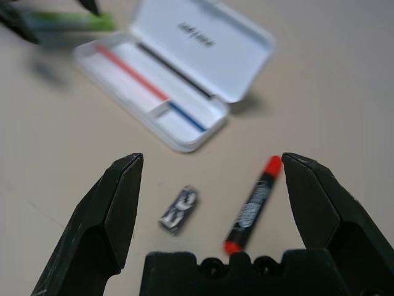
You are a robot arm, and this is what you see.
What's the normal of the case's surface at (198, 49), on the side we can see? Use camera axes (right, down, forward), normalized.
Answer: [-0.45, 0.21, -0.87]
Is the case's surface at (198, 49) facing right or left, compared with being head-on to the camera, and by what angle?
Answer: Left by 27°.
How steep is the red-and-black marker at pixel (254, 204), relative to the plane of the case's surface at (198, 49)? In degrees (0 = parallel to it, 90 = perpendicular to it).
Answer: 59°.
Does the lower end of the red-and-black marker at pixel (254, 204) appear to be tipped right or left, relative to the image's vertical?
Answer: Left.
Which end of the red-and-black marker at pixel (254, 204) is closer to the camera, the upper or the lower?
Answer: The lower end.
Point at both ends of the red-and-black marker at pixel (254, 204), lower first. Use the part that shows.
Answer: (229, 254) and (278, 156)
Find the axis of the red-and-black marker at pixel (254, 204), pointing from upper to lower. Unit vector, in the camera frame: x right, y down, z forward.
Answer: [-0.52, 0.65, -0.56]
